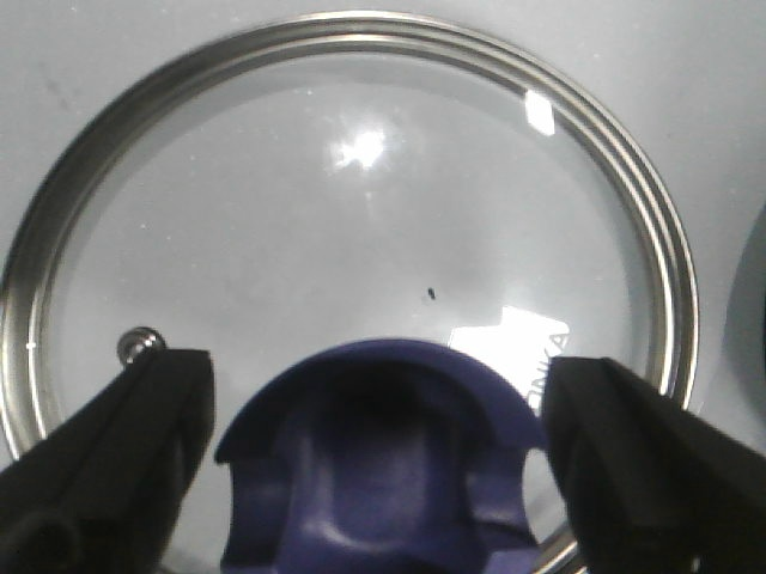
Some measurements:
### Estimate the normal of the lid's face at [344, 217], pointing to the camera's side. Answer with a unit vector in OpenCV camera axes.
x=0.11, y=0.28, z=-0.95

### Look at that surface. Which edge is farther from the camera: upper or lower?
Lower.

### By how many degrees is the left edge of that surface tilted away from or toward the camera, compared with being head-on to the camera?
2 degrees toward.

